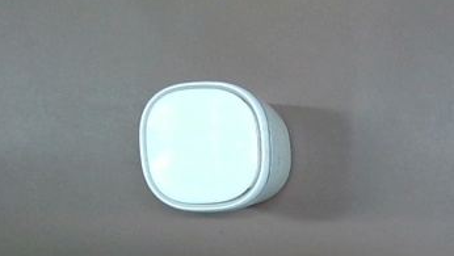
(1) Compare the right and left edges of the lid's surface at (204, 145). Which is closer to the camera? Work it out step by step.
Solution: Normal (right, down, forward): [-0.33, -0.11, -0.94]
Result: right
